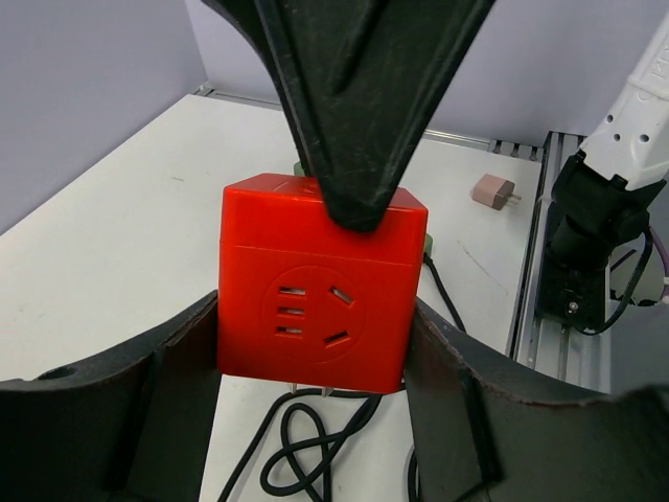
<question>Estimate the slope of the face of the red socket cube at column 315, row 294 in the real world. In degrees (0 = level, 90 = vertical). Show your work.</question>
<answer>Normal (right, down, forward): (-0.05, 0.25, -0.97)
Up: (-0.05, -0.67, -0.74)
Result: 56 degrees</answer>
